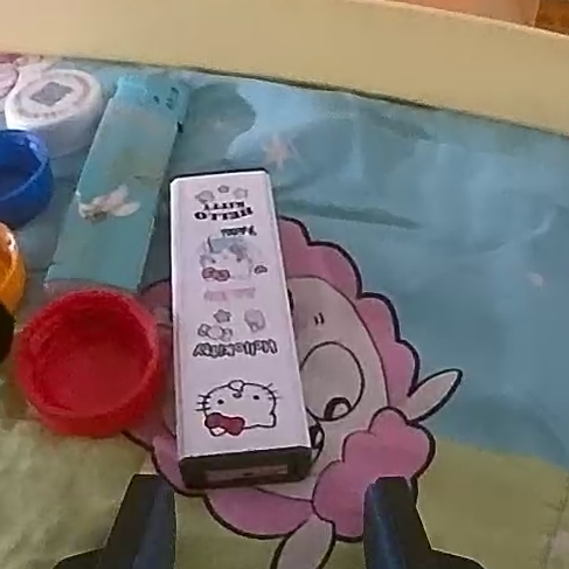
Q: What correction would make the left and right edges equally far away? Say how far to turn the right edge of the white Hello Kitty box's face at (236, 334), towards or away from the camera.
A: turn it 5° away from the camera
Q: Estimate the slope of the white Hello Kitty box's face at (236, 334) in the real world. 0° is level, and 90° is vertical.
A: 1°
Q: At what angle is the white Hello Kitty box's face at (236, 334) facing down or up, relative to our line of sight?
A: 36° up
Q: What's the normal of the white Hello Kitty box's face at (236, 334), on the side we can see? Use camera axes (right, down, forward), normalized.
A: [-0.01, -0.64, -0.77]
